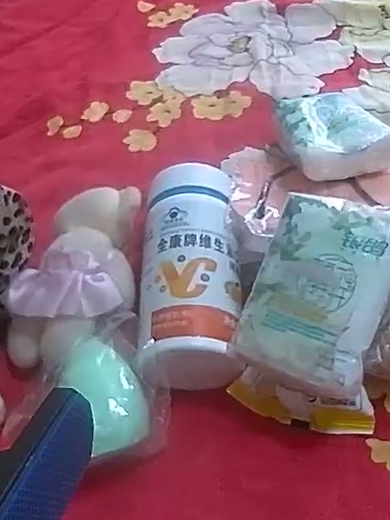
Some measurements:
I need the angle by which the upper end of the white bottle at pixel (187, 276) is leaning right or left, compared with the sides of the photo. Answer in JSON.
{"direction": "none", "degrees": 0}
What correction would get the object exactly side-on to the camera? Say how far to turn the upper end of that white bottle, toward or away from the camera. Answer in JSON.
{"turn": "toward", "degrees": 34}
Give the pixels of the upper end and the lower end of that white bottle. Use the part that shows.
(188, 163) and (189, 390)
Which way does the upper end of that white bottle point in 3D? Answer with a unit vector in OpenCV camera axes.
[-0.01, -0.83, 0.56]
